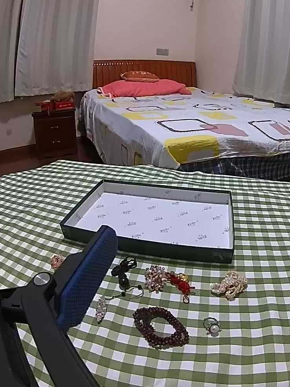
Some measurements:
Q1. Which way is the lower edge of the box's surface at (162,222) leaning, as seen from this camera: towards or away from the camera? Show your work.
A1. Normal (right, down, forward): (-0.05, -0.87, -0.48)
Result: Towards.

